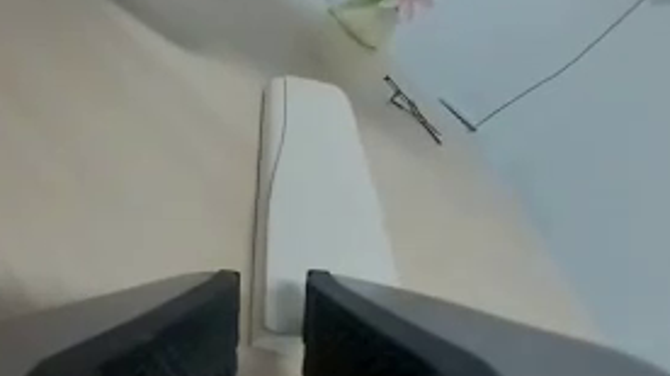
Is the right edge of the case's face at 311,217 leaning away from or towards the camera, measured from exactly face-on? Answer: away
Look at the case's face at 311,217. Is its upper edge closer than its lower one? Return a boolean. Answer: false
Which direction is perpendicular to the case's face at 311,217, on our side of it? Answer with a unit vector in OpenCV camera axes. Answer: [0.42, -0.61, -0.67]
